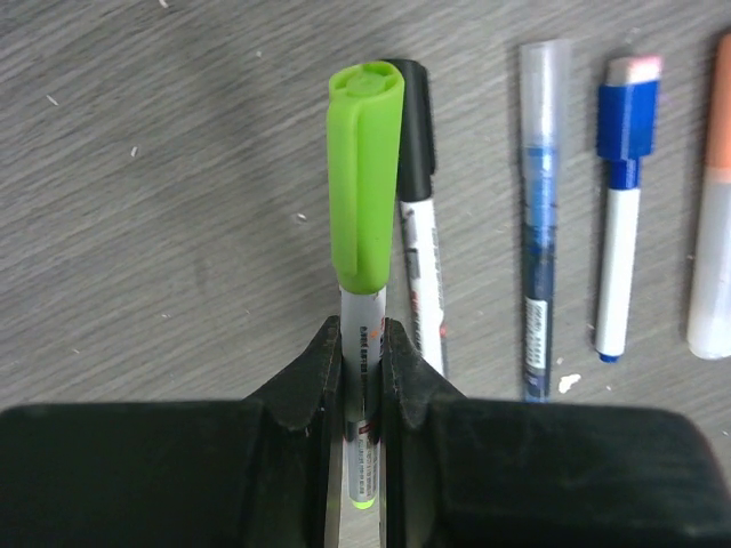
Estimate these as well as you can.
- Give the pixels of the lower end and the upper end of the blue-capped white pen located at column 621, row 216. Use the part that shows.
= column 611, row 363 and column 631, row 56
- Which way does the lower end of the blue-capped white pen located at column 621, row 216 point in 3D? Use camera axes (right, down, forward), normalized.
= [0.19, 0.88, 0.43]
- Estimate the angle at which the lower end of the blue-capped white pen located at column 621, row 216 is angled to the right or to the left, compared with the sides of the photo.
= 4° to the left
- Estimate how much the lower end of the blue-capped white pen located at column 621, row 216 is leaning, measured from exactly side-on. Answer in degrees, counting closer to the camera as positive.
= -23
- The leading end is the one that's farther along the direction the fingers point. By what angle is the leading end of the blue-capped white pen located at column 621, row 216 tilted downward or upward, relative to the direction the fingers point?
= 66° upward
